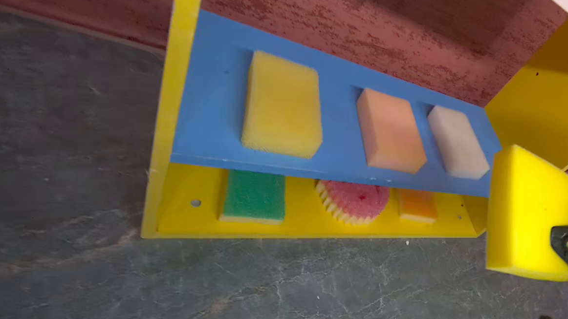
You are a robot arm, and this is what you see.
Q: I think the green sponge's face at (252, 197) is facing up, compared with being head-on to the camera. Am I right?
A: Yes.
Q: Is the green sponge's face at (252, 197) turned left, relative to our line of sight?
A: No.
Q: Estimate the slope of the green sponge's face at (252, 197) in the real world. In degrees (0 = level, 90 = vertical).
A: 4 degrees.
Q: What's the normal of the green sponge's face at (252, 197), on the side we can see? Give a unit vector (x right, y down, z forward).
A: (0.25, -0.55, -0.80)
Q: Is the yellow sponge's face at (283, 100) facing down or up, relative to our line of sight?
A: Up.
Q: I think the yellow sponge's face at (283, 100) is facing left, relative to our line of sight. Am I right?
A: No.
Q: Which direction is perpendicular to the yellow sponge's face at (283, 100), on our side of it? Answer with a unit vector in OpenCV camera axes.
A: (0.25, -0.58, -0.78)
